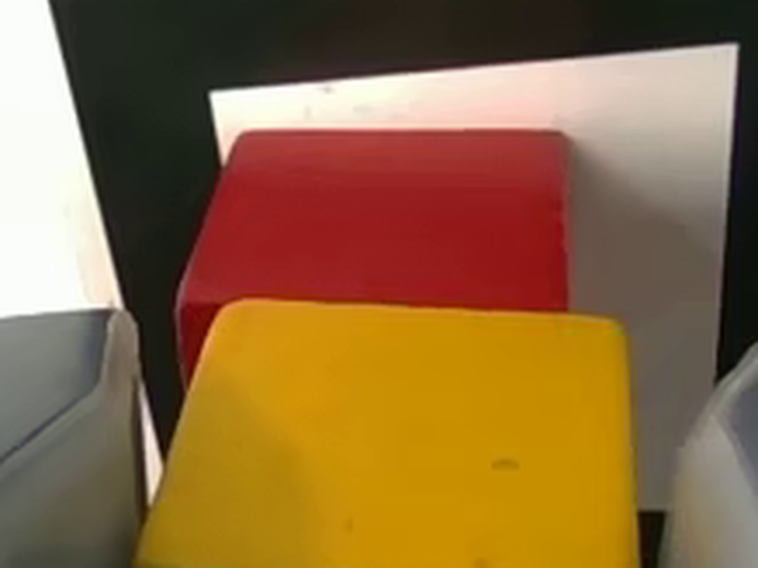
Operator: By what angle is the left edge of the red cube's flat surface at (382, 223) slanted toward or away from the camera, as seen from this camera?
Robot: 2 degrees away
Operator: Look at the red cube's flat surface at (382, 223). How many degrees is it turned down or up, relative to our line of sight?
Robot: 60 degrees up
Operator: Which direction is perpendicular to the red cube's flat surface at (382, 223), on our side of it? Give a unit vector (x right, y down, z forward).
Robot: x=-0.01, y=-0.84, z=-0.54
